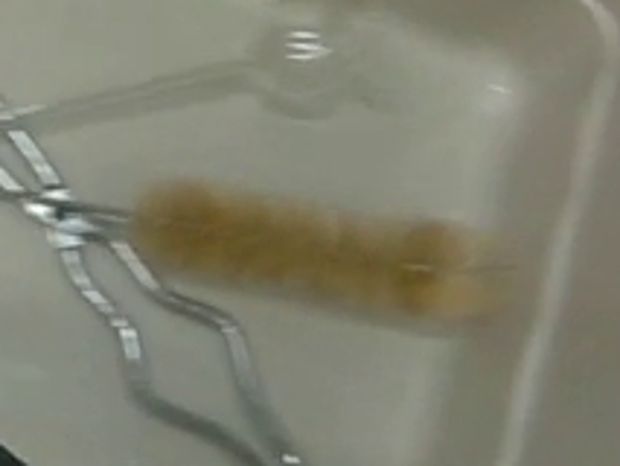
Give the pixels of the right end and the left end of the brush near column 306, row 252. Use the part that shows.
column 503, row 292 and column 128, row 216
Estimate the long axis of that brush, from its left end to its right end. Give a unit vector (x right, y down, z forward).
x=0.94, y=0.19, z=0.28
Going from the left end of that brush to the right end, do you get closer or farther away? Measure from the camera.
farther away
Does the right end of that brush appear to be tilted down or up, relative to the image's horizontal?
down
